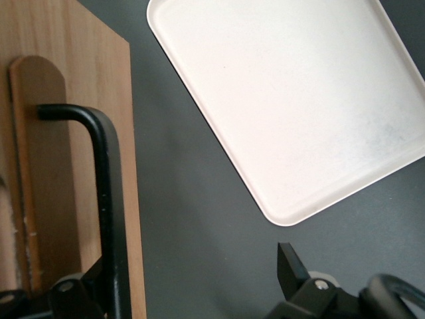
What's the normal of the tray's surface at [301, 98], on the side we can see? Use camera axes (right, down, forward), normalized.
x=-0.12, y=0.13, z=-0.98
